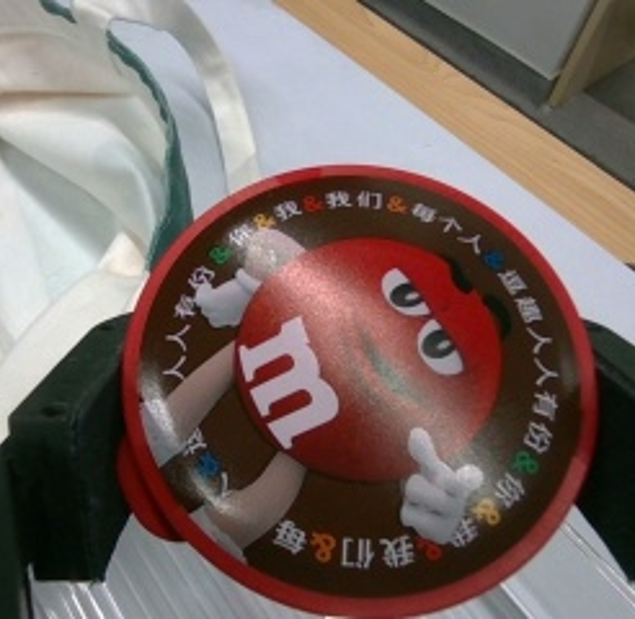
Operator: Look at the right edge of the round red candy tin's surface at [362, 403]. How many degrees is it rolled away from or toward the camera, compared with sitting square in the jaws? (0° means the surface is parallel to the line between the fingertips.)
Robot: 0°
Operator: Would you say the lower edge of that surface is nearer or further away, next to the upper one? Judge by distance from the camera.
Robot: Nearer
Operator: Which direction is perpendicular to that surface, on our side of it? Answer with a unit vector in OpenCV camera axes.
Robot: [0.05, -0.35, -0.93]
